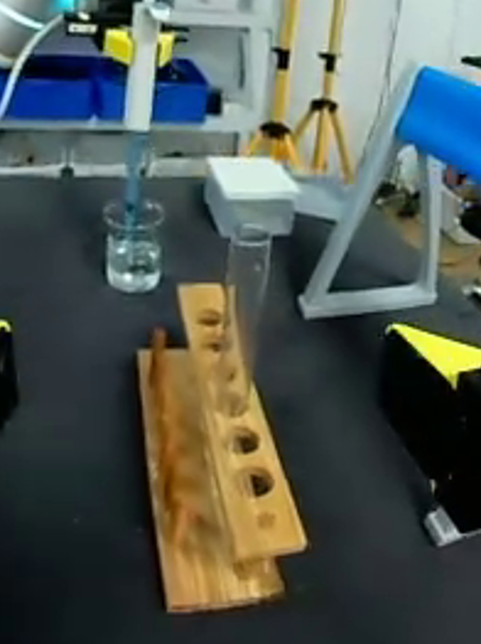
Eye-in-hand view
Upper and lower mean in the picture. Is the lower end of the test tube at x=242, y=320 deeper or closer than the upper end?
deeper

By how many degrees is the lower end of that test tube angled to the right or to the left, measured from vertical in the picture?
left by 5°

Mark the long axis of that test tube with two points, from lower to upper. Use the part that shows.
x=233, y=414 and x=250, y=225

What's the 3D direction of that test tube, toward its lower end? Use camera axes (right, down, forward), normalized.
x=-0.06, y=0.76, z=0.65

